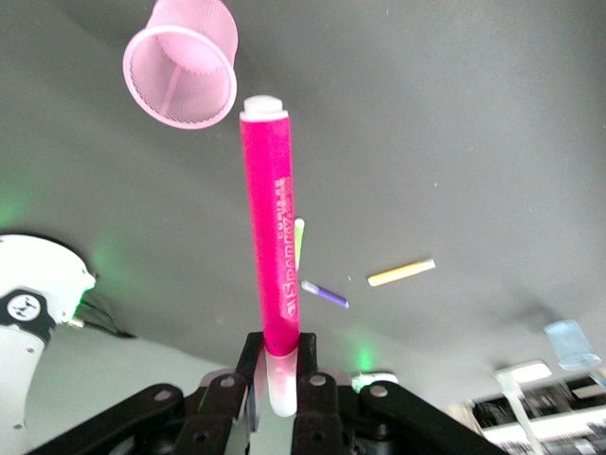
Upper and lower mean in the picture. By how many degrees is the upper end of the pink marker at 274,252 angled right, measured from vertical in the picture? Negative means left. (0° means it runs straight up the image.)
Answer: -4
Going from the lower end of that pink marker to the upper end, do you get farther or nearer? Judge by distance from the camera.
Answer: nearer
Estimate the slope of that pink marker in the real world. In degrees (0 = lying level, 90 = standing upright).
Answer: 21°
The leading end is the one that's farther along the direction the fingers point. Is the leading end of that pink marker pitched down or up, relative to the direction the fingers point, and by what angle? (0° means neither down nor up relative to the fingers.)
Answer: 66° down
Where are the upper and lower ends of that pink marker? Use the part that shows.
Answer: 262,95 and 287,415
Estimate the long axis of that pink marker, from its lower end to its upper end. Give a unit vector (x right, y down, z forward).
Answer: x=-0.03, y=-0.88, z=-0.47
